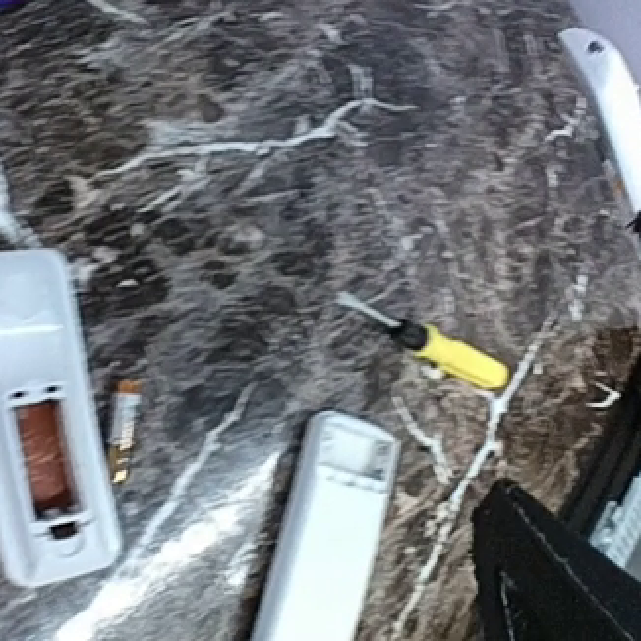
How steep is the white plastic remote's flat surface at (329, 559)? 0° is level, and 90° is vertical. 2°.
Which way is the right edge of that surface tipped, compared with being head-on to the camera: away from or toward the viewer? Away.
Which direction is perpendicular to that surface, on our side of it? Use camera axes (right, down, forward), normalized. [0.62, -0.13, -0.78]
